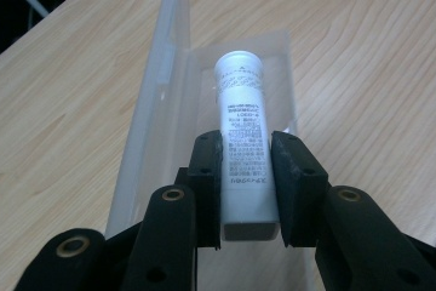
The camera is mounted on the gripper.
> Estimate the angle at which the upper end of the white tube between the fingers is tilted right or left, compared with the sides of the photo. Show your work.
Ends: upper x=235, y=51; lower x=255, y=241
Result: Left by 6°.
